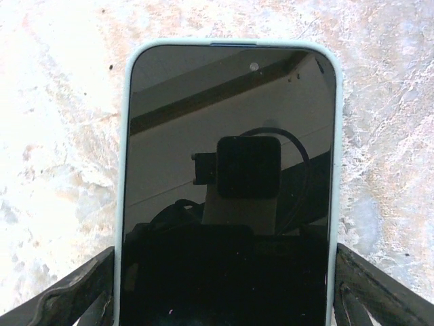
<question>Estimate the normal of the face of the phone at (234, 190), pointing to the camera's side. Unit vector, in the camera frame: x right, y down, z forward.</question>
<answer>[-0.07, -0.11, -0.99]</answer>
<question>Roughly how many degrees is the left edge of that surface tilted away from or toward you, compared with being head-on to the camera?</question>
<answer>0°</answer>
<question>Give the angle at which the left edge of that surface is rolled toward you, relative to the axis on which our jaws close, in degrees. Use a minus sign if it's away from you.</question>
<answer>-3</answer>
